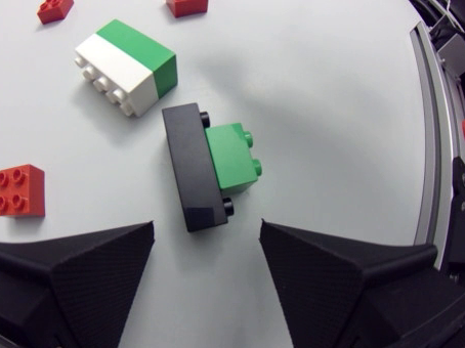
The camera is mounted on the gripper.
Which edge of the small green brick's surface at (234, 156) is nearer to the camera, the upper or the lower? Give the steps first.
Normal (right, down, forward): x=0.17, y=-0.24, z=-0.96
Result: the lower edge

